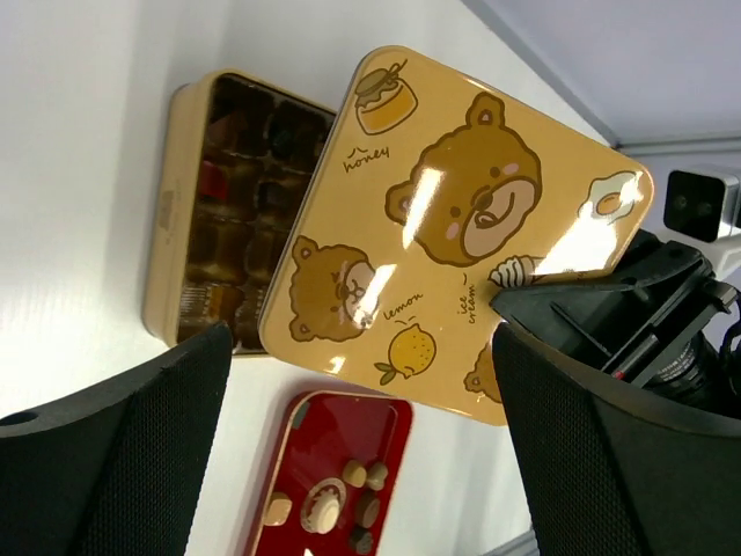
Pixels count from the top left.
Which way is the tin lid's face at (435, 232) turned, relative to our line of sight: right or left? right
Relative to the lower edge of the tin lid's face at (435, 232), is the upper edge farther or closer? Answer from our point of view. closer
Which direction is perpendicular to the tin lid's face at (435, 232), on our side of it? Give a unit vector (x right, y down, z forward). [0.09, 0.28, -0.96]
